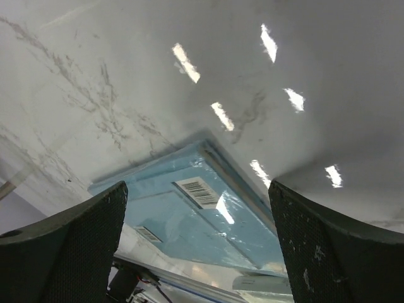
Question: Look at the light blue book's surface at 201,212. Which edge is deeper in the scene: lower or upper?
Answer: lower

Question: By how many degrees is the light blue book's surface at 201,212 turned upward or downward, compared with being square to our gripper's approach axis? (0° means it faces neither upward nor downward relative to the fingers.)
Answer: down by 1°

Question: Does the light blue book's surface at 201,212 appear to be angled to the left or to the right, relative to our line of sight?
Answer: left

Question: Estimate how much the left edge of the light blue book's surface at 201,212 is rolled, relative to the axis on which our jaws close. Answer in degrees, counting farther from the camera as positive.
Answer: 25

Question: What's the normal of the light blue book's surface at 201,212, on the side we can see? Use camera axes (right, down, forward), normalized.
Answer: (-0.41, 0.70, -0.59)

